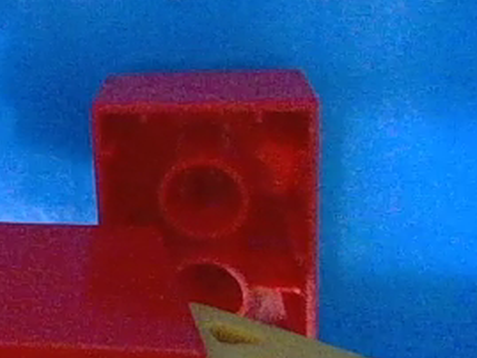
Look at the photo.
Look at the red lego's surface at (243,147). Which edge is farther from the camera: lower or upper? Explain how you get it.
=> Normal (right, down, forward): [0.14, 0.28, -0.95]
Result: The lower edge
